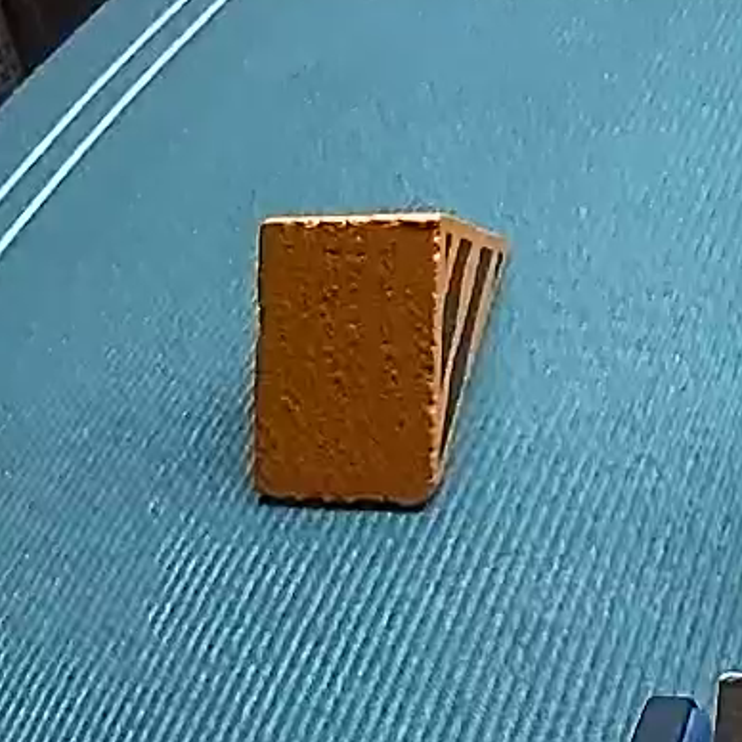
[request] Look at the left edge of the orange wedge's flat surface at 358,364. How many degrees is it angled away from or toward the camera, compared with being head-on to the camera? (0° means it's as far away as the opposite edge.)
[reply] away from the camera by 21 degrees
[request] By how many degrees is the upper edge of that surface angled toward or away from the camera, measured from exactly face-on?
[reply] 0 degrees
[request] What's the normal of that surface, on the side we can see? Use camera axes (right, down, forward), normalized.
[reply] (-0.35, 0.01, -0.94)
